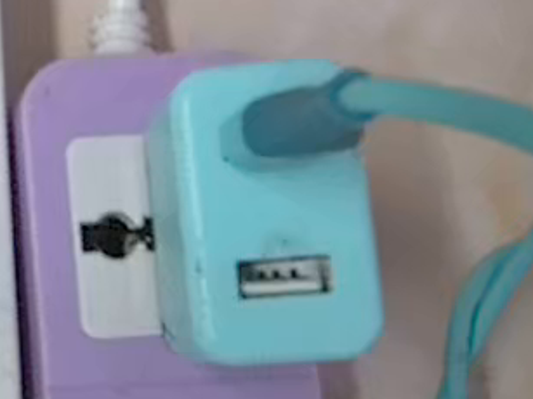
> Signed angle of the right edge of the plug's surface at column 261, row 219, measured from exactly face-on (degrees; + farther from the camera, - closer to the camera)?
13
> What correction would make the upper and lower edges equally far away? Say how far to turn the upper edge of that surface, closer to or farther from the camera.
turn it 5° closer to the camera
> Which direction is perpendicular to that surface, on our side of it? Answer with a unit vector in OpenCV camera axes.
[0.23, -0.10, -0.97]
